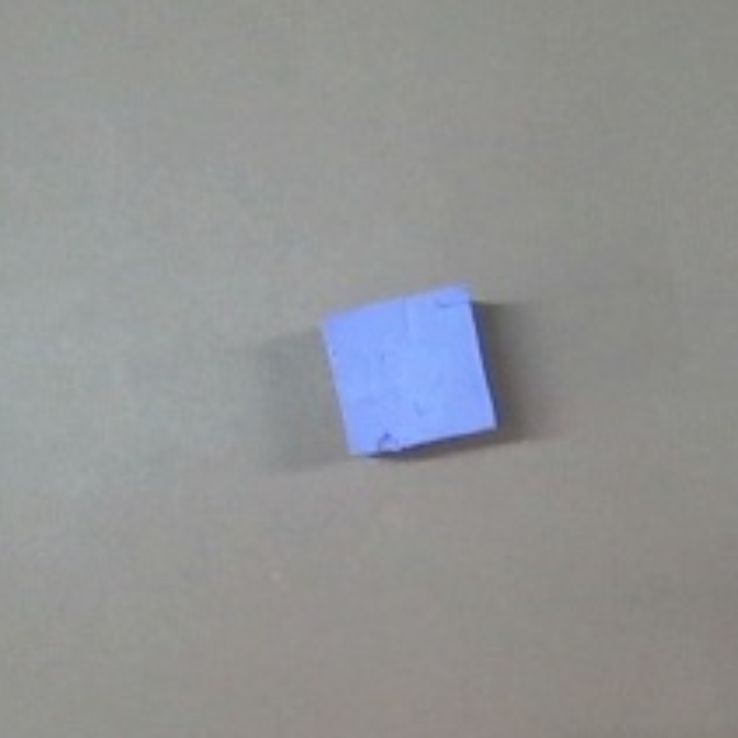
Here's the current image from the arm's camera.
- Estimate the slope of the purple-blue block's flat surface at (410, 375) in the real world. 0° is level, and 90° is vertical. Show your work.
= Normal (right, down, forward): [-0.04, -0.05, -1.00]
Up: [-0.10, -0.05, -0.99]
Result: 3 deg
